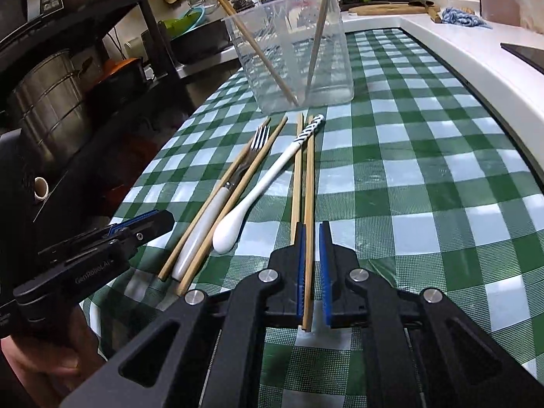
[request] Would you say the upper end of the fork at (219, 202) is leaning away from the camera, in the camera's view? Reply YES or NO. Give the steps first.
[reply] Ends: upper (271, 127); lower (173, 278)
Axis, lower to upper (right, down, forward): [0.36, -0.74, 0.57]
Result: YES
